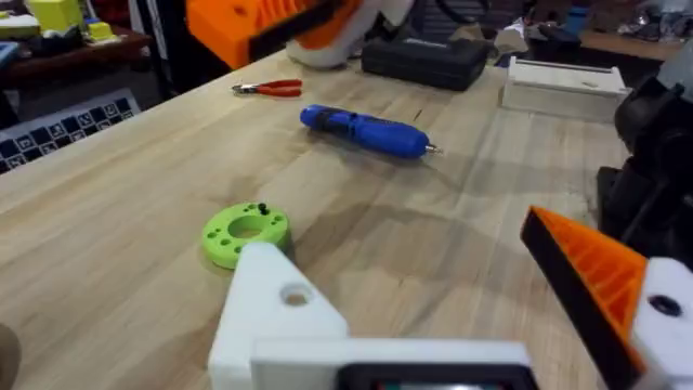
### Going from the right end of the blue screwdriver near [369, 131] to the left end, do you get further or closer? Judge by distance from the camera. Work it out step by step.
Ends: left [300, 111]; right [438, 152]
Axis, right to left (right, down, forward): (-0.83, -0.32, 0.46)
Result: Further

